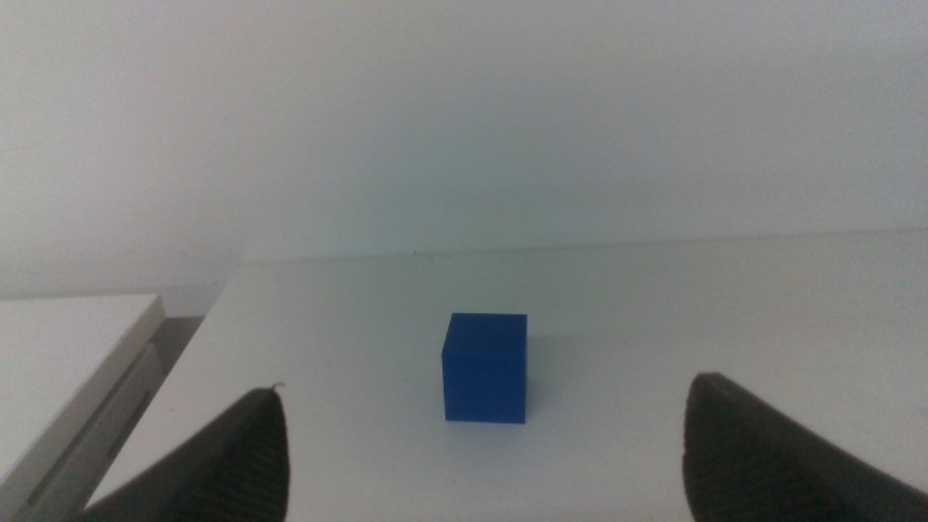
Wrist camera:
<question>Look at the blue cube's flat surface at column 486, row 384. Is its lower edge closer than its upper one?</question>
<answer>No.</answer>
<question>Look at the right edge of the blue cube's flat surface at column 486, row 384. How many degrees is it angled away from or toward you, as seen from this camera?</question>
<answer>Toward by 5°.</answer>
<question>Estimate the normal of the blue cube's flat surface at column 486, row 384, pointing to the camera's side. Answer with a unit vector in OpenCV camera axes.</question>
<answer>[-0.11, 0.42, -0.90]</answer>
